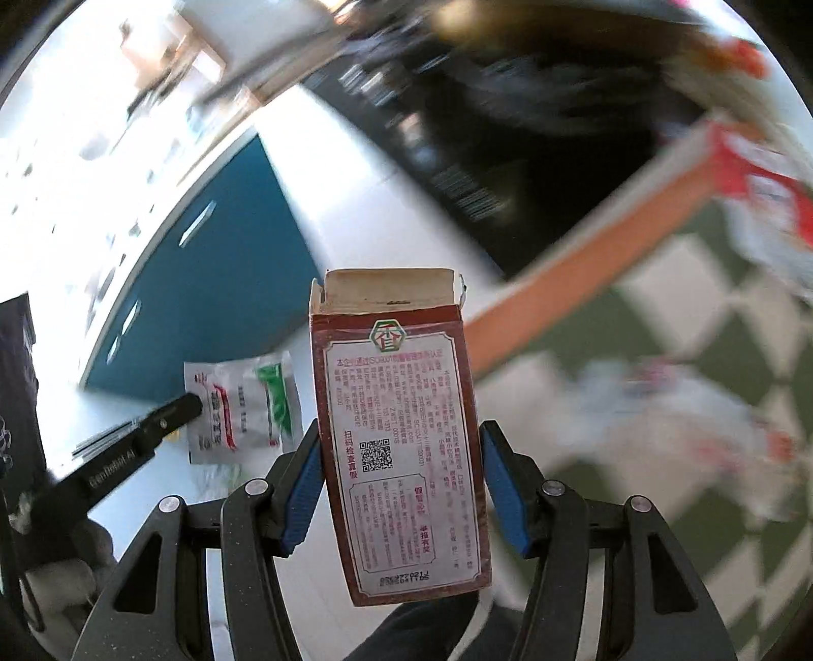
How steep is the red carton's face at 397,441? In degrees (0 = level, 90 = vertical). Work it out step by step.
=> Normal (right, down, forward): (0.12, -0.30, -0.95)
Up: (-0.40, -0.29, -0.87)
Result: 31°.
